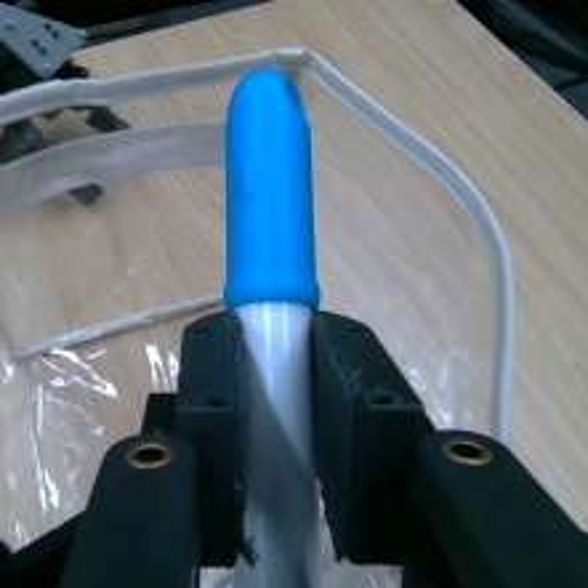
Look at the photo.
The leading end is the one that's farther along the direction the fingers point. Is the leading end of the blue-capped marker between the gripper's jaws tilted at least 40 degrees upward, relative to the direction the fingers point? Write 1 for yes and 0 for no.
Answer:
1
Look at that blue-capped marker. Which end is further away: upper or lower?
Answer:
Upper.
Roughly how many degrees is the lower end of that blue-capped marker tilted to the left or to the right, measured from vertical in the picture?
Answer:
0 degrees.
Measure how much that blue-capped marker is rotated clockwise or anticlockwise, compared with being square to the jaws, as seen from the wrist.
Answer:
Clockwise by 2 degrees.
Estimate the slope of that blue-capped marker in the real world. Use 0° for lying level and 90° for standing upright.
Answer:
13 degrees.
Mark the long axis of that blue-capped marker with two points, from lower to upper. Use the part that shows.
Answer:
(269, 307) and (269, 70)
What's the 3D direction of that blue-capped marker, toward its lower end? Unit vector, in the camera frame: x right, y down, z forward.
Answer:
(0.01, 0.94, -0.34)
